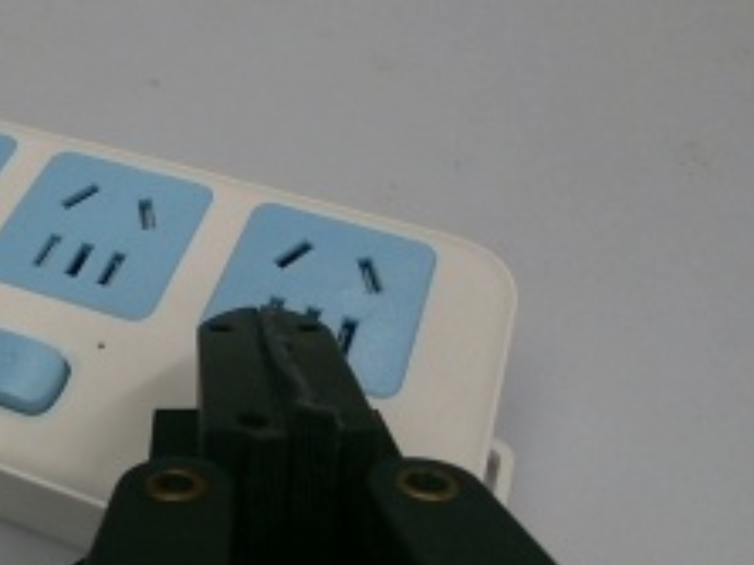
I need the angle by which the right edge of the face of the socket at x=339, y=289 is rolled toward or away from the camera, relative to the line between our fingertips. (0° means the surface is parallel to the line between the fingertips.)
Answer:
2° toward the camera
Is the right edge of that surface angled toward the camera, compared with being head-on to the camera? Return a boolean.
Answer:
false
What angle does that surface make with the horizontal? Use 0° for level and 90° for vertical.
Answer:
1°
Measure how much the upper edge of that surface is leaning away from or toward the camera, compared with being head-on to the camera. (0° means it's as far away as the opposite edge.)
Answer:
39° away from the camera
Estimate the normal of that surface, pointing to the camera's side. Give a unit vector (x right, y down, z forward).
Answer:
x=0.16, y=-0.63, z=-0.76
